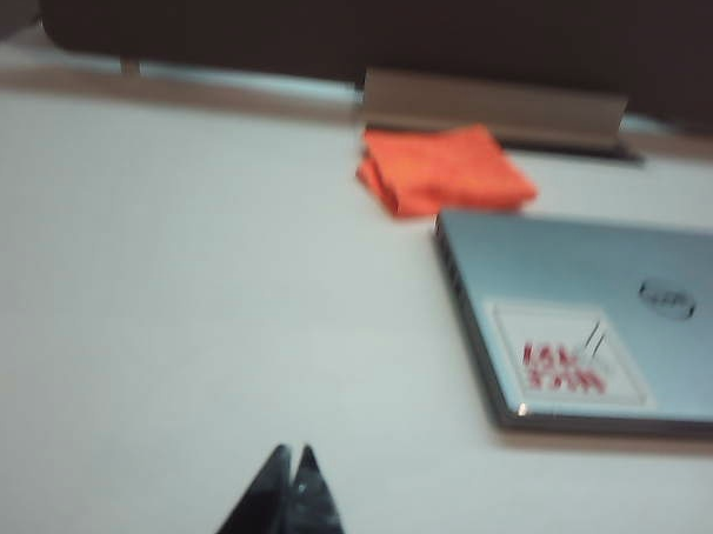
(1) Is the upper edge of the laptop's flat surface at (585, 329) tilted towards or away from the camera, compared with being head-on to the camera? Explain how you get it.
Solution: Normal (right, down, forward): [0.14, -0.79, -0.59]
Result: Away from the camera.
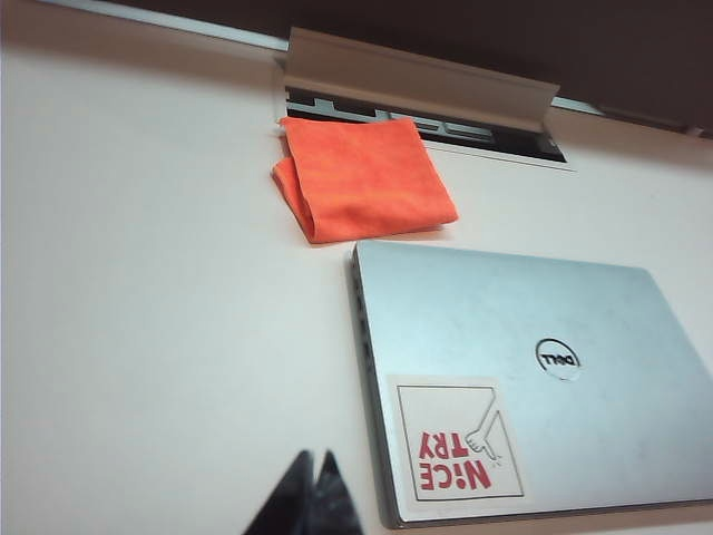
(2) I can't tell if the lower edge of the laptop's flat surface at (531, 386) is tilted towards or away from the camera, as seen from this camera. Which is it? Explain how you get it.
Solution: Normal (right, down, forward): [0.27, -0.63, -0.73]
Result: Towards the camera.
